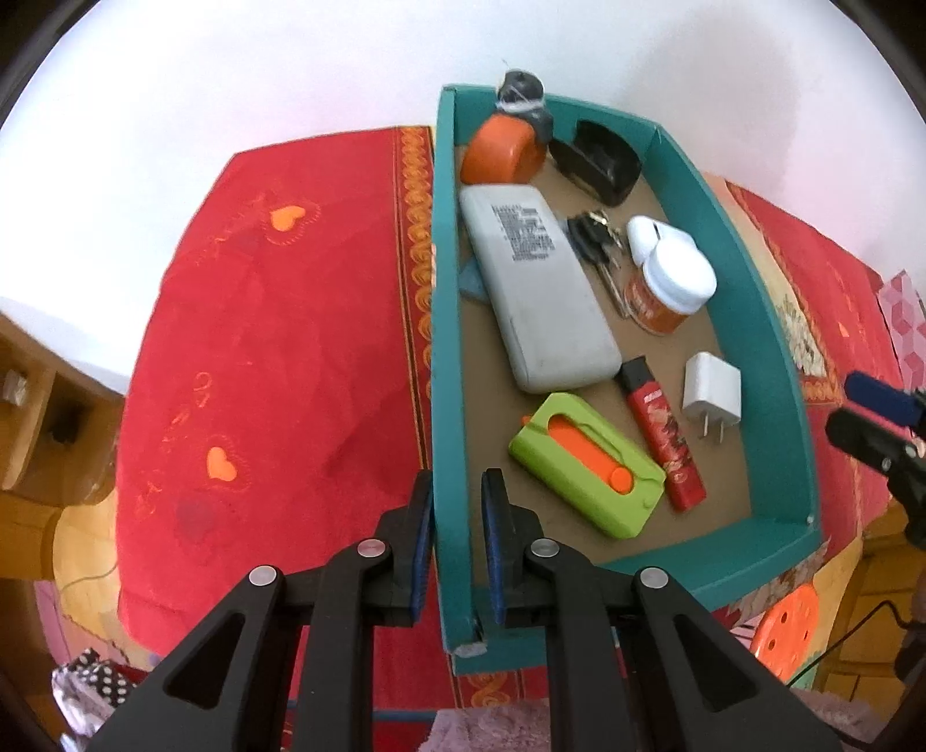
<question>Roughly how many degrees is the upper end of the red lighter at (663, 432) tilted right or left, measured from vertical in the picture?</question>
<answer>25 degrees left</answer>
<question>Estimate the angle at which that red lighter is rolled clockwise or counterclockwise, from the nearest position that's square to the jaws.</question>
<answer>27 degrees counterclockwise</answer>
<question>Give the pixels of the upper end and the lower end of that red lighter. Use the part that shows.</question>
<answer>(626, 361) and (694, 506)</answer>
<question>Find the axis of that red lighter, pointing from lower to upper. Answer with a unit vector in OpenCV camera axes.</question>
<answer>[-0.39, -0.86, 0.33]</answer>
